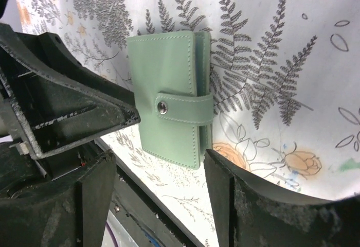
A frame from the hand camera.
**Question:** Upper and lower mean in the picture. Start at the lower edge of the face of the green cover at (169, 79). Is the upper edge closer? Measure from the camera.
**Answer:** yes

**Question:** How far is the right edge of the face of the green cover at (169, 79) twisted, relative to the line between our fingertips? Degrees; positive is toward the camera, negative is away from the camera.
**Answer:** 43

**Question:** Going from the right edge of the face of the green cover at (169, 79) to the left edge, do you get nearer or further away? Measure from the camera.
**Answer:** further away

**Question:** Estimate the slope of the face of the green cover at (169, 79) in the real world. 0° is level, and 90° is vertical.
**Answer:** 3 degrees

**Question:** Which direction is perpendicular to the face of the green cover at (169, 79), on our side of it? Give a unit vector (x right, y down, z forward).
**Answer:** x=-0.63, y=0.32, z=-0.71

